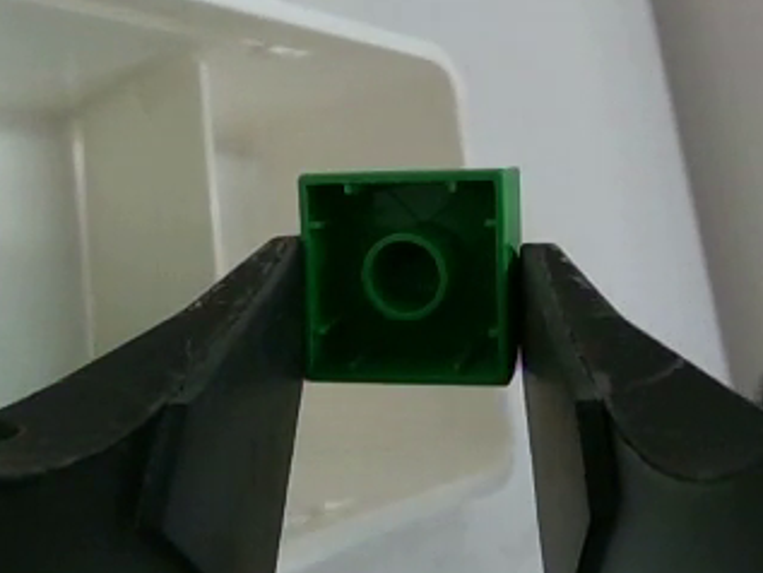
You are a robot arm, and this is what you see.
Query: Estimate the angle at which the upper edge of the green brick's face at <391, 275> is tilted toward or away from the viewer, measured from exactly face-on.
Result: 2° away from the viewer
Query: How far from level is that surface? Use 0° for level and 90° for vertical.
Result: 60°
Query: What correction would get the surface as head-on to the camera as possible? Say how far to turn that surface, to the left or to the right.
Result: Turn it 10° to the right
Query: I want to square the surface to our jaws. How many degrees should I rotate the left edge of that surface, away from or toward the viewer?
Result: Turn it 6° toward the viewer
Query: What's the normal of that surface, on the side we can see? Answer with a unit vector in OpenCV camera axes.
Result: x=-0.19, y=-0.03, z=-0.98
